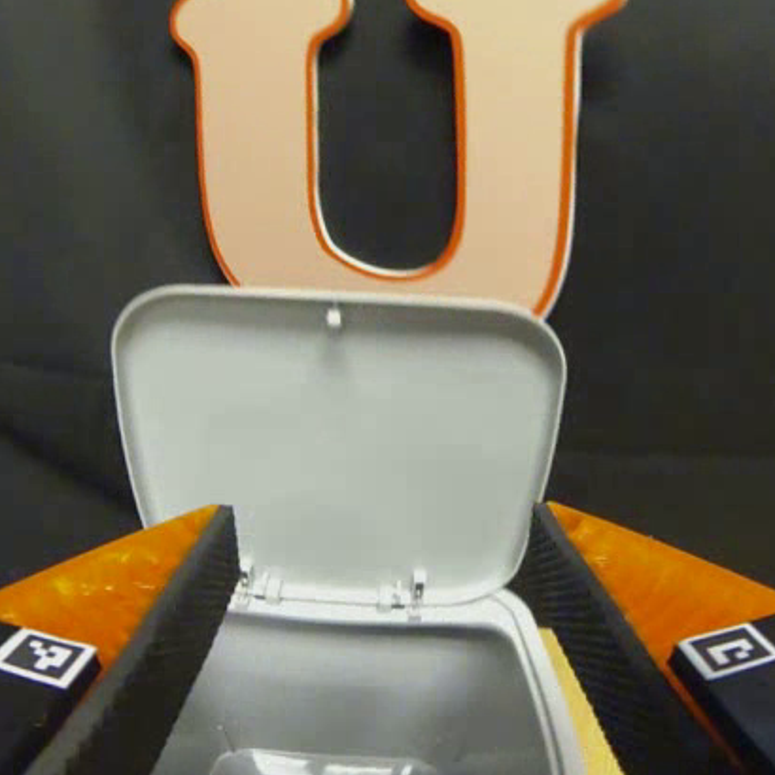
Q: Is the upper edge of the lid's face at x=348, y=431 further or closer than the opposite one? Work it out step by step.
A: Normal (right, down, forward): (-0.02, 0.43, -0.90)
Result: Closer.
